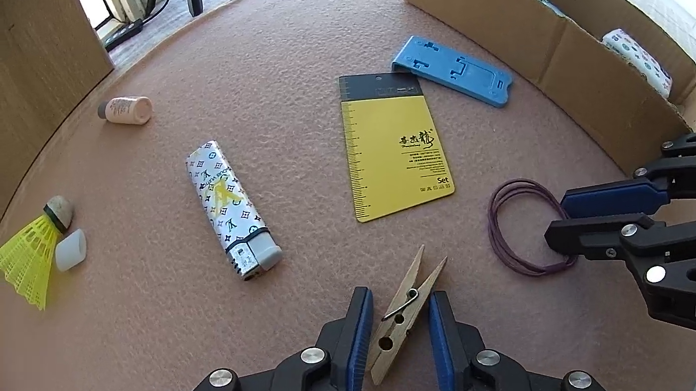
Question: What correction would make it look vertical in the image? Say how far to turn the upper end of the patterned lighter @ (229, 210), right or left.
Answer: Turn it right by 27 deg.

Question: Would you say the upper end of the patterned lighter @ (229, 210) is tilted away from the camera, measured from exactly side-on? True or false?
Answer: True.

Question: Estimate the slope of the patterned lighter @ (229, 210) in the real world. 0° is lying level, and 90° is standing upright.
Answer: 0 deg.

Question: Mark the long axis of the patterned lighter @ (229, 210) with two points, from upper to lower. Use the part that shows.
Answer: (199, 146) and (263, 272)

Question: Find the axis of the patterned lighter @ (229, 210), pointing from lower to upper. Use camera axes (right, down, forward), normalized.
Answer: x=-0.57, y=-0.72, z=0.39

